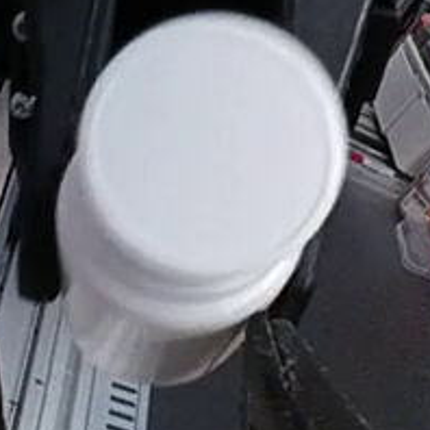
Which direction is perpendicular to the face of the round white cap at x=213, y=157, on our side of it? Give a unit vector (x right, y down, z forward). x=0.13, y=-0.08, z=-0.99
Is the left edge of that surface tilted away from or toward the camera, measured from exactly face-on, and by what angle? 8° toward the camera.
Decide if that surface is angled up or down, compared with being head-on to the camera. Up.
